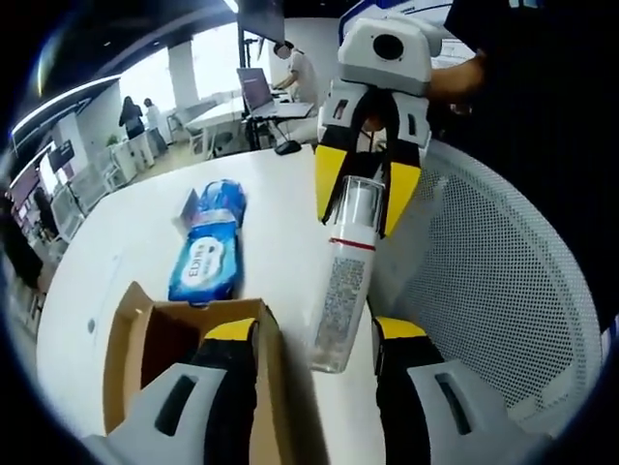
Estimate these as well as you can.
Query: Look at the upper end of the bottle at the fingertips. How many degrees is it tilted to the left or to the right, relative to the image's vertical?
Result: 11° right
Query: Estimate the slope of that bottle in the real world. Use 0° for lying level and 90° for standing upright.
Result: 38°
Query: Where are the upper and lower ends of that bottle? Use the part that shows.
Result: column 363, row 177 and column 325, row 372
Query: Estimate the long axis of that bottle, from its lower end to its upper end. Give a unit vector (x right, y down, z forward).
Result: [0.19, -0.97, 0.11]
